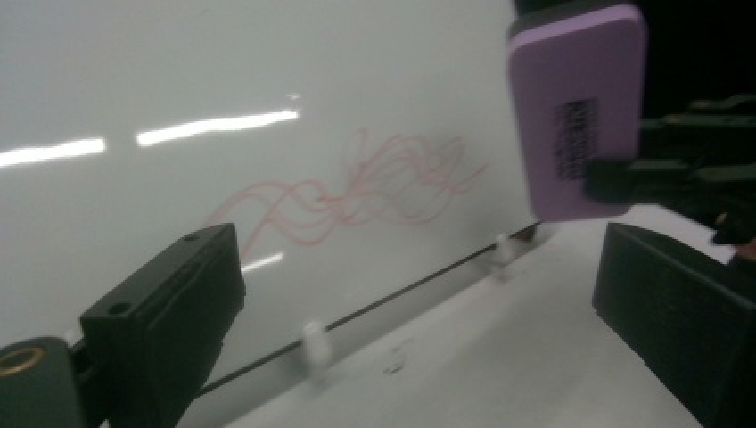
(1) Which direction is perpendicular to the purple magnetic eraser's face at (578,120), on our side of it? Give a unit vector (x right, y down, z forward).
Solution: x=-0.20, y=0.66, z=-0.73
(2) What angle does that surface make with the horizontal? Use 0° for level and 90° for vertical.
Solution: 81°.
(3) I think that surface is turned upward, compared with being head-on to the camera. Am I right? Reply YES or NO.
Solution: NO
